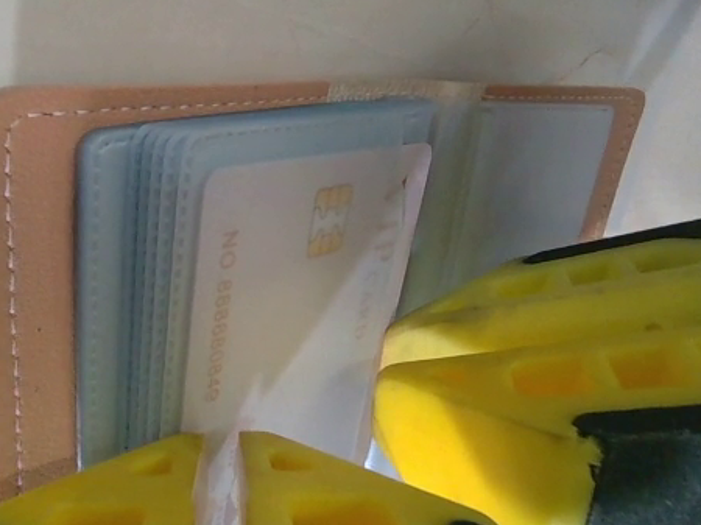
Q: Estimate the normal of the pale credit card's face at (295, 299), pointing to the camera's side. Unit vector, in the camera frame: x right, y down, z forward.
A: x=0.78, y=0.35, z=-0.52
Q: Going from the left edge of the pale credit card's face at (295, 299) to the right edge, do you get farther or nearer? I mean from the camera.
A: Farther.
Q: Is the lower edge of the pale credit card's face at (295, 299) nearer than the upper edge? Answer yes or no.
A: No.
